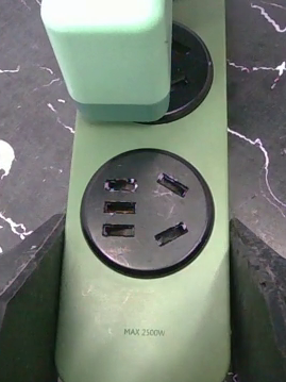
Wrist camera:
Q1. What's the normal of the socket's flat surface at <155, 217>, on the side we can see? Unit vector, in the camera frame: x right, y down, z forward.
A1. x=-0.03, y=-0.25, z=-0.97

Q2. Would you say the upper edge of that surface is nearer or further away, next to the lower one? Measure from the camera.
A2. Further away

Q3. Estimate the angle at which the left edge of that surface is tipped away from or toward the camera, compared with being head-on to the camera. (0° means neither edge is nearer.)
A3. 0°

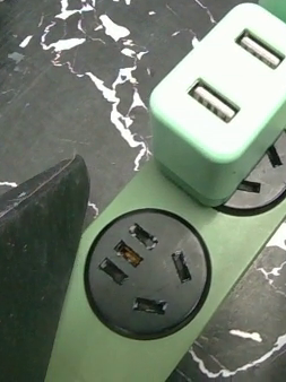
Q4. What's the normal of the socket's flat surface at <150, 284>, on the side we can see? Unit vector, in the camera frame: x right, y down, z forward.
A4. x=-0.04, y=-0.23, z=-0.97

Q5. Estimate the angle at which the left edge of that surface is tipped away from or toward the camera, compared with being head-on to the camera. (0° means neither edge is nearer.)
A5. Away by 1°

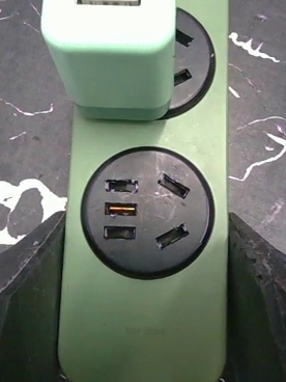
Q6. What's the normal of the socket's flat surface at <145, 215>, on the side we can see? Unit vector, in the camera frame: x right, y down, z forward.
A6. x=-0.01, y=-0.11, z=-0.99

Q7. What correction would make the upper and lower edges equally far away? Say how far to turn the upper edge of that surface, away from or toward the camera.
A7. Turn it toward the camera by 3°

